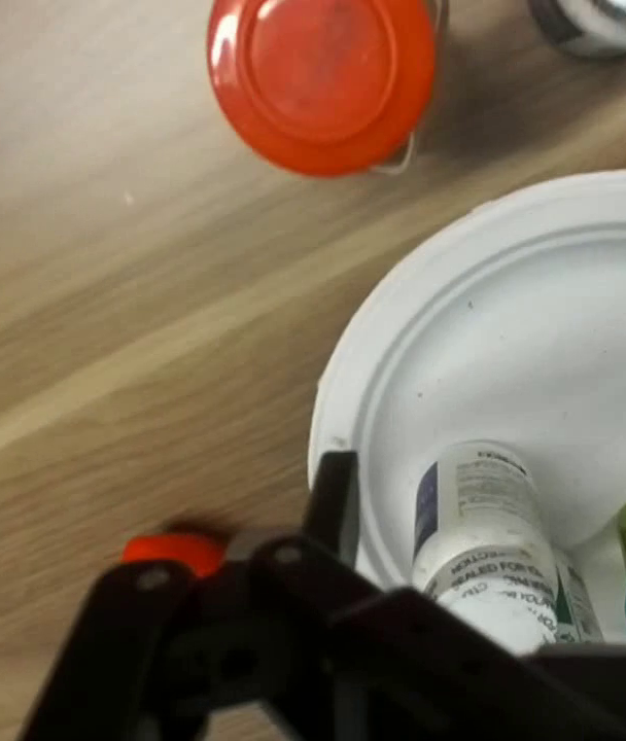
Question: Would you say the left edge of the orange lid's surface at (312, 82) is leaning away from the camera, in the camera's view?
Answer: Yes.

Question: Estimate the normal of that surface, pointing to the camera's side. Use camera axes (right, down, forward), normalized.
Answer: x=-0.17, y=0.35, z=-0.92

